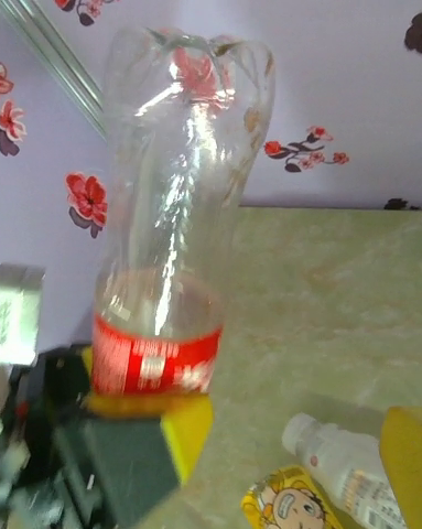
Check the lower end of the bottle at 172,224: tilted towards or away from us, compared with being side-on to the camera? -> away
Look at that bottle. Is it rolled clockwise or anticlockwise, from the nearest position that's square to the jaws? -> clockwise
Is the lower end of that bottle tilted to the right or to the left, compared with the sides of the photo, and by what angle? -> 9° left
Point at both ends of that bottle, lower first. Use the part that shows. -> 144,400 and 202,34
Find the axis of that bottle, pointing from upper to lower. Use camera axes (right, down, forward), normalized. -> (-0.18, 0.96, 0.23)
